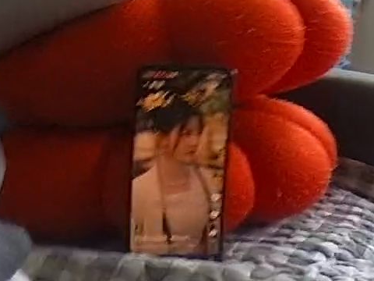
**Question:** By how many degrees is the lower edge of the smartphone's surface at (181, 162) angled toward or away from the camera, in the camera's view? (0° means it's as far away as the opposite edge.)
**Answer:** 0°

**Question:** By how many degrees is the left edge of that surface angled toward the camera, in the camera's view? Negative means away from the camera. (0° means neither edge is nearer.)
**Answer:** 2

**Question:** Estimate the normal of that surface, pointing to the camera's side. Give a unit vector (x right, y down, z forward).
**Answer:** [0.04, -0.03, -1.00]

